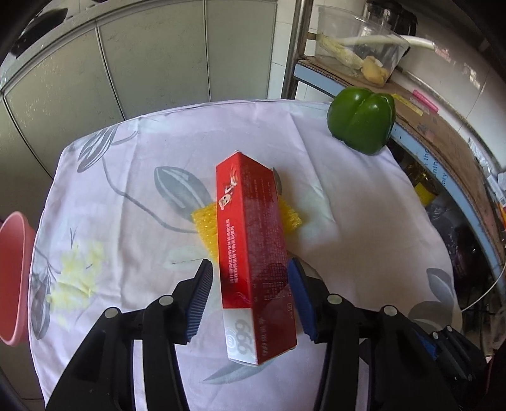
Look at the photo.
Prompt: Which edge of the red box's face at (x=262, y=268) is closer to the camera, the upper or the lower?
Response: the lower edge

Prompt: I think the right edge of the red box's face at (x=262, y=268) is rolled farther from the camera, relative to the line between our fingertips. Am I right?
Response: yes

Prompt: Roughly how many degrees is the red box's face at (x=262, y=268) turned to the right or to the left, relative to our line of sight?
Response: 44 deg to the right

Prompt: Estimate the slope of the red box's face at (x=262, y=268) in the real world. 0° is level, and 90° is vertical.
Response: 37 deg

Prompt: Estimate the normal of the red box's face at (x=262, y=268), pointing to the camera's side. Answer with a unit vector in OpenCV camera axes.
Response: x=0.65, y=-0.38, z=-0.66

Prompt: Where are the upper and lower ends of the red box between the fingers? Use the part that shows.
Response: (x=241, y=150) and (x=264, y=364)

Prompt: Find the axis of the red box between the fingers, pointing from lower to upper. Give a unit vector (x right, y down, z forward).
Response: x=-0.10, y=-0.90, z=0.43

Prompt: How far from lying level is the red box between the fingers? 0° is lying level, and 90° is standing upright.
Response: 6 deg

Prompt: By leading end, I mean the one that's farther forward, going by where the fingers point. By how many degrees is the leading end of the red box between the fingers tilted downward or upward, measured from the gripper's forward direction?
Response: 52 deg upward

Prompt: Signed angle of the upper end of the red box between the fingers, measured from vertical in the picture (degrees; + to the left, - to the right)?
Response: 6

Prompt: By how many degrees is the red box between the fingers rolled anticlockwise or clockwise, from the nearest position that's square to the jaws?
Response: 7 deg anticlockwise

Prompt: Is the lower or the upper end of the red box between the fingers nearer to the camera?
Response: the lower end

